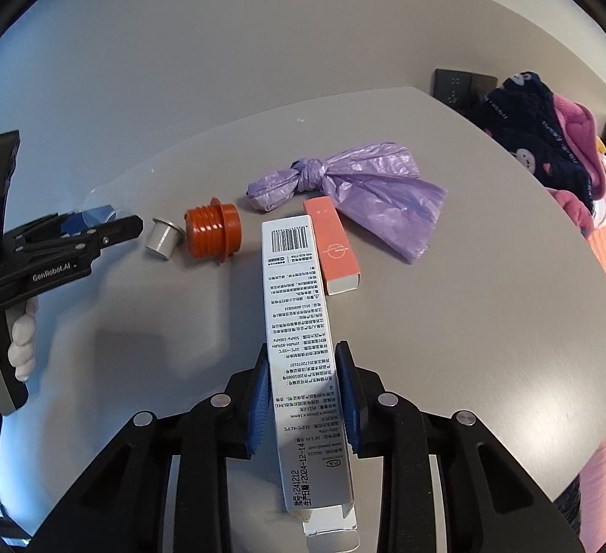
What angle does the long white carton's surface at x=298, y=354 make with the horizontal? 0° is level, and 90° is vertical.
3 deg
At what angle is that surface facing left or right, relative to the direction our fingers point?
Left by 7 deg
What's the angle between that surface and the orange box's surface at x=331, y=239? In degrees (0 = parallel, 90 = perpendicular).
3 deg
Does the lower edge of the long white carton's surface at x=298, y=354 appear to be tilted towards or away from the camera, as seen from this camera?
Towards the camera
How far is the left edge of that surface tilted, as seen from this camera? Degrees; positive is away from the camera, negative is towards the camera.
6
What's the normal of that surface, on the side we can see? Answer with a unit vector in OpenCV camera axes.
[-0.09, -0.49, -0.87]
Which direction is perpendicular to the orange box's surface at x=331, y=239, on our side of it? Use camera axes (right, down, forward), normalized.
[-0.14, -0.48, -0.86]
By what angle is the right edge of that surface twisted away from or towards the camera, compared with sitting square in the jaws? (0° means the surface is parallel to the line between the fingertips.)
Towards the camera by 8 deg
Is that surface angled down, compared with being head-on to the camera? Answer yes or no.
No
